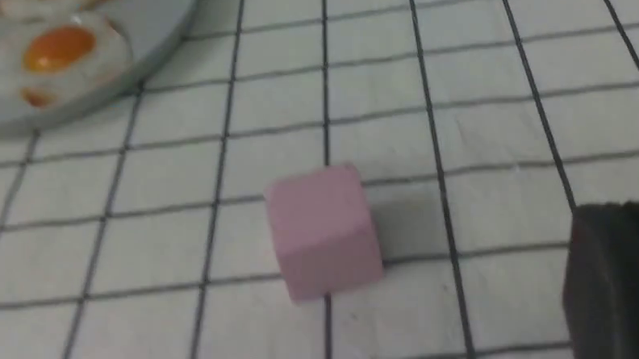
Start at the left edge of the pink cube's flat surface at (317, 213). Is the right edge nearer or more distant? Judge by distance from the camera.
nearer
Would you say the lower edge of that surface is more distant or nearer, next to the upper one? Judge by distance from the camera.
nearer
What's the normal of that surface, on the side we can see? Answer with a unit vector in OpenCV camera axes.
x=-0.22, y=-0.61, z=-0.76
